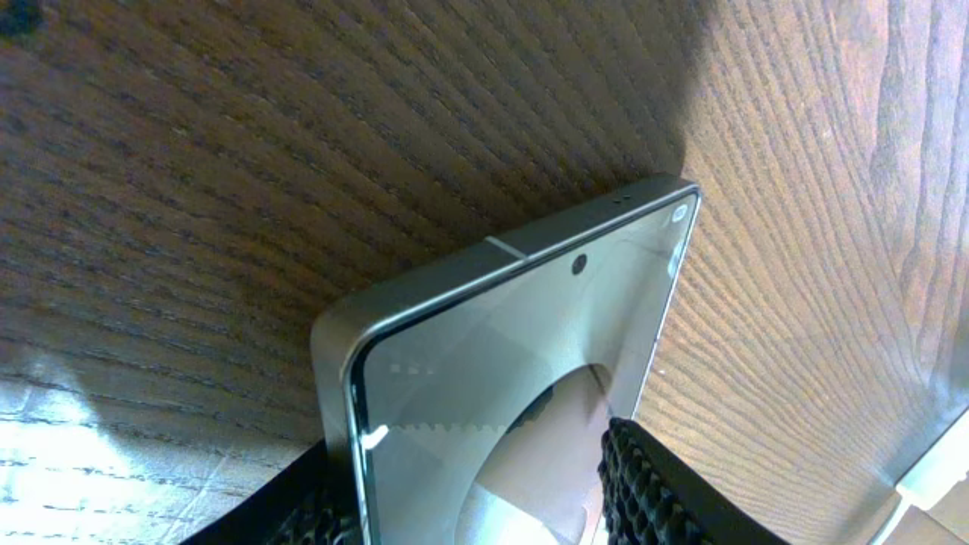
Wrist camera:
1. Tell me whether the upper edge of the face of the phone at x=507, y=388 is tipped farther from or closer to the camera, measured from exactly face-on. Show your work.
Normal (right, down, forward): x=0.62, y=0.42, z=-0.66
Result: Closer
